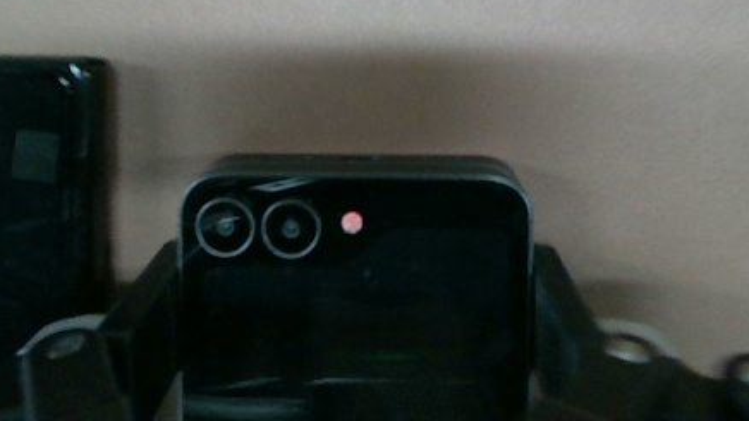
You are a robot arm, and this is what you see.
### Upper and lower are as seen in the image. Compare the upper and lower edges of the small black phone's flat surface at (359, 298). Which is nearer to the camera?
upper

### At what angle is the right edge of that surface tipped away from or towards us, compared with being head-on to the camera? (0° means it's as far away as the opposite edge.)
towards by 4°

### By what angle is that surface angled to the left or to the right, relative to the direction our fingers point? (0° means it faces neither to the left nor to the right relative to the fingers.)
0°

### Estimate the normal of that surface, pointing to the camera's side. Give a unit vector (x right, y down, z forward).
x=-0.05, y=0.30, z=-0.95

